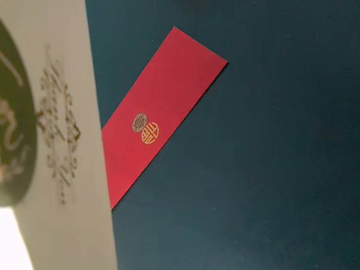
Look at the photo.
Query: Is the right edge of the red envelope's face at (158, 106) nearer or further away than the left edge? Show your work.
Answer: Normal (right, down, forward): [-0.56, -0.37, -0.74]
Result: nearer
